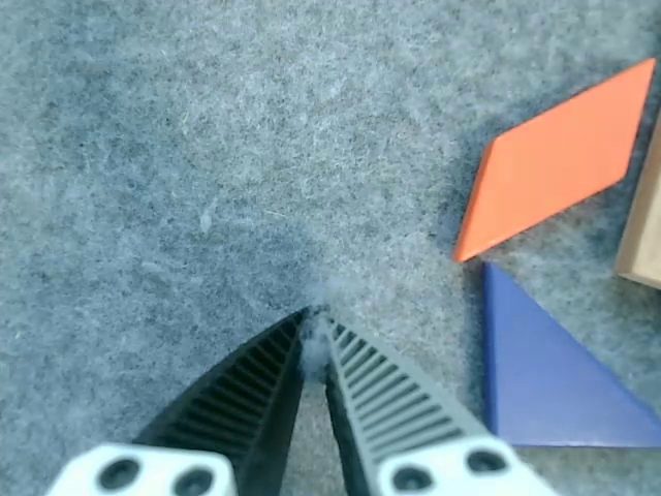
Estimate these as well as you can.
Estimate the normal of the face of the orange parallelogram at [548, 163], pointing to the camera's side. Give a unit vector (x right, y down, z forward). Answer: [-0.02, -0.05, -1.00]
